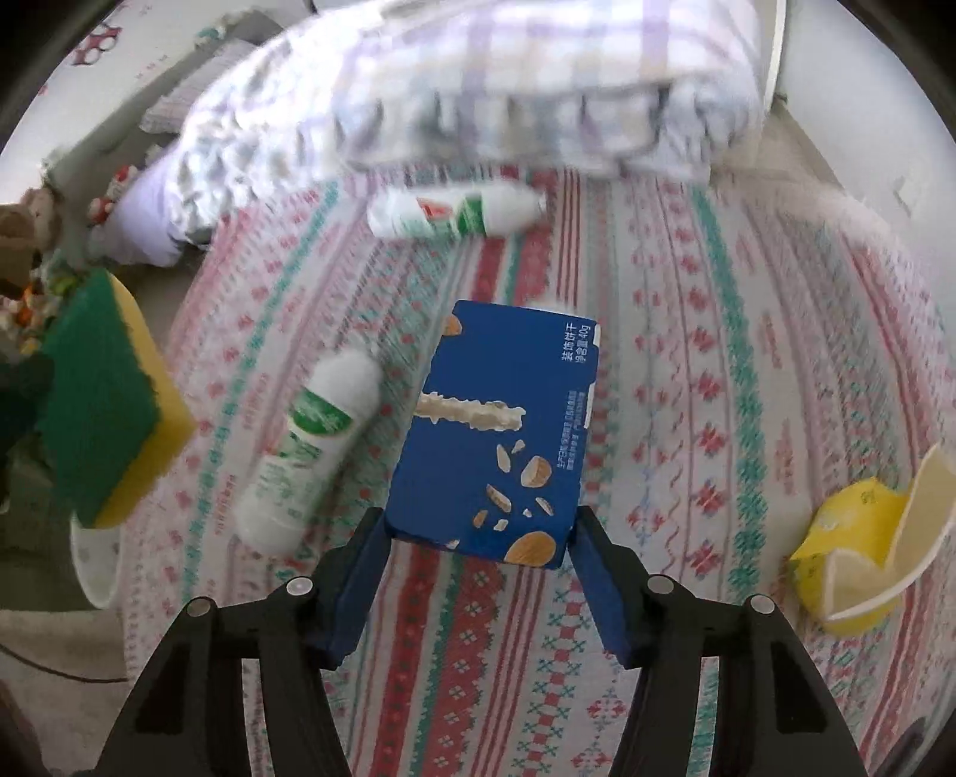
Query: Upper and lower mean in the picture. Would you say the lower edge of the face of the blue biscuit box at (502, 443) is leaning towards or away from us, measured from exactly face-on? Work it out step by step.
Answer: Normal (right, down, forward): x=-0.10, y=-0.42, z=-0.90
Result: Towards.
